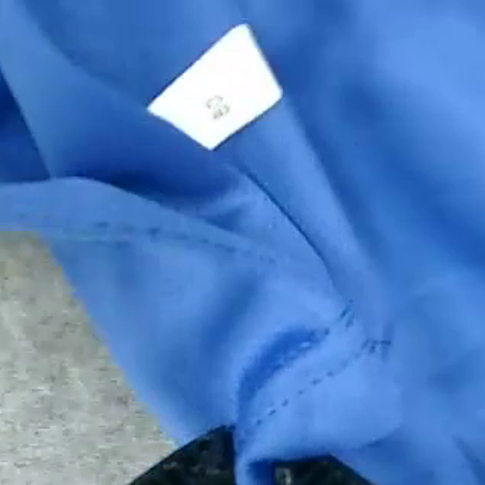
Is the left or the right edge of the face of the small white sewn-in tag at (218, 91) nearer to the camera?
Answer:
The right edge
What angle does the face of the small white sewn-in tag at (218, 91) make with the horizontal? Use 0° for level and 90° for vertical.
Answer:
7°
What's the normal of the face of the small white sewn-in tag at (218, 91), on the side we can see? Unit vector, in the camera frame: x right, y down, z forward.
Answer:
[-0.15, 0.29, -0.95]
